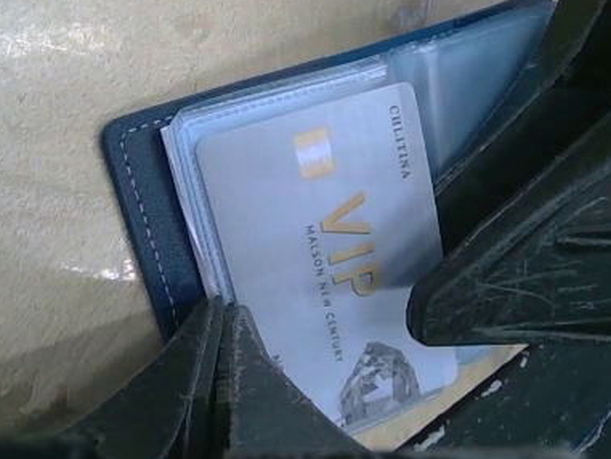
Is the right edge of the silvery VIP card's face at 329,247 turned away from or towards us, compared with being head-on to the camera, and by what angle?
25 degrees away
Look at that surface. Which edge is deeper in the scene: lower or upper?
lower
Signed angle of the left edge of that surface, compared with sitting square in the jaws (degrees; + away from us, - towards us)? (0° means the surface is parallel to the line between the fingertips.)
-16
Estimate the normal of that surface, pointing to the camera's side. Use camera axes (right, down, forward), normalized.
(0.37, 0.24, -0.90)
